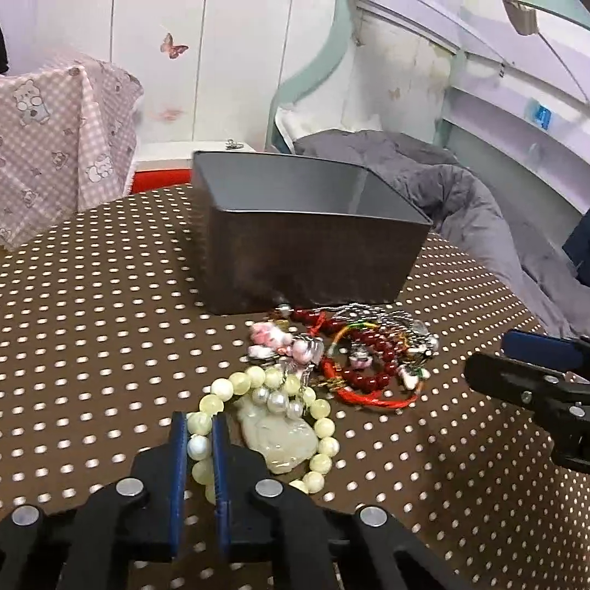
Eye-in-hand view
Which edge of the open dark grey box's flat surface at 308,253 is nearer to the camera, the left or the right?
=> The left edge.
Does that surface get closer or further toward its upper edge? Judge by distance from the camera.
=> Closer.
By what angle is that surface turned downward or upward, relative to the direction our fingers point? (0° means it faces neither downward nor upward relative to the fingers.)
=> Downward by 34°.
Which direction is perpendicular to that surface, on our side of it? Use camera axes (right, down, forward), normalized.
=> x=0.34, y=0.66, z=-0.67
